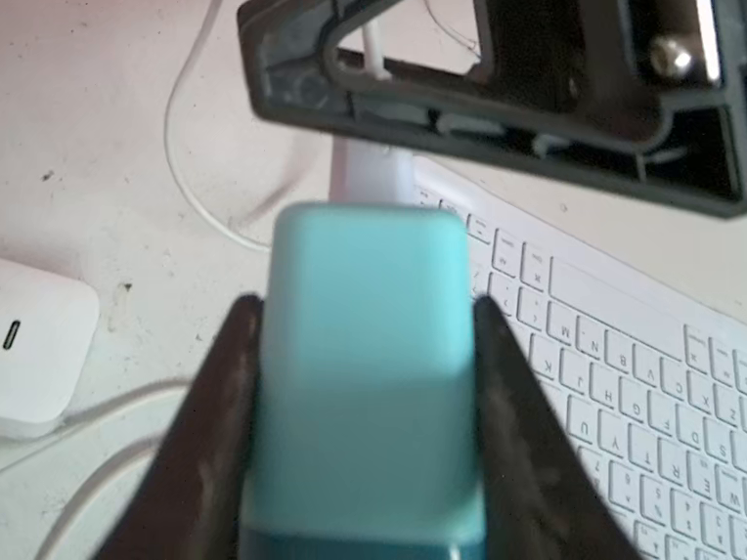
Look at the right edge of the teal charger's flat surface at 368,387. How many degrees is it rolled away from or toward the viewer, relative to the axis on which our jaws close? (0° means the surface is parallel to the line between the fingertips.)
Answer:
0 deg.
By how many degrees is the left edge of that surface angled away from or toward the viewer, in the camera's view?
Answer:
1 deg toward.
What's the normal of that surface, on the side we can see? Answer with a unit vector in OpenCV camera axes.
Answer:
x=0.02, y=-0.09, z=-1.00
